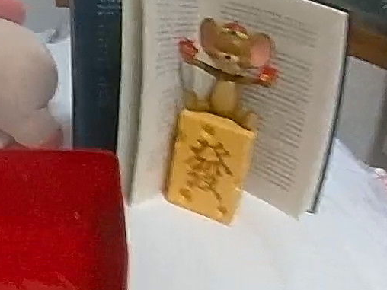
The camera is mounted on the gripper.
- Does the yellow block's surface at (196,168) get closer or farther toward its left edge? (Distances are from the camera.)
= farther
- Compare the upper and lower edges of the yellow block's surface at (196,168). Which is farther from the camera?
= lower
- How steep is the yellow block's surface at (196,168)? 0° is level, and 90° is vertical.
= 85°
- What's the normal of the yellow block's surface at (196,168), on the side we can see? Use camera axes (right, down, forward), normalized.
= (-0.24, 0.25, -0.94)
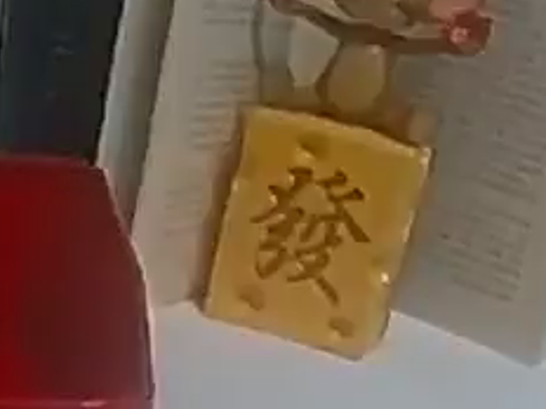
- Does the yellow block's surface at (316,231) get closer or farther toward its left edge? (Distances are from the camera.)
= farther
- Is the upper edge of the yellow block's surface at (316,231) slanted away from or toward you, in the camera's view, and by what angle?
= 6° toward
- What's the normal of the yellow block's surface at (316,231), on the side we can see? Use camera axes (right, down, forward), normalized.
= (-0.23, 0.09, -0.97)
